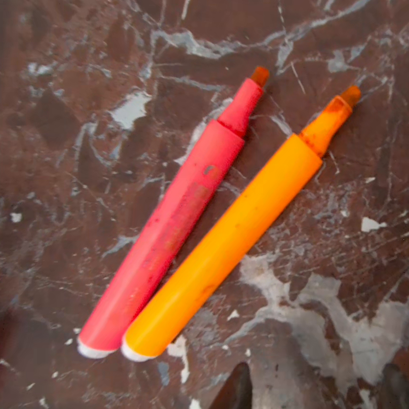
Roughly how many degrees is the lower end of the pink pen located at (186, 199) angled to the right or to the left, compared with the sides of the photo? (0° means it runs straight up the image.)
32° left
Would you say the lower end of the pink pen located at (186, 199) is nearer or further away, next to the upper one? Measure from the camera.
Further away
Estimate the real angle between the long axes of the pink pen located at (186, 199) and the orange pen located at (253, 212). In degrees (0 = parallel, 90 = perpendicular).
9°
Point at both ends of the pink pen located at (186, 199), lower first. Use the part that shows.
(87, 357) and (266, 69)
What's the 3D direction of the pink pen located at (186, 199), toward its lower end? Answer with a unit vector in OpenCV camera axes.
[-0.52, 0.83, 0.21]
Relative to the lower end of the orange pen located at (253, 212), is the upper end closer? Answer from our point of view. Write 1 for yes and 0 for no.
1
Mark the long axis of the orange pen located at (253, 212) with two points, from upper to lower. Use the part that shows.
(358, 88) and (128, 358)
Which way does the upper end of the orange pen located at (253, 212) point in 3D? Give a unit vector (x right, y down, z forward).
[0.62, -0.73, -0.29]
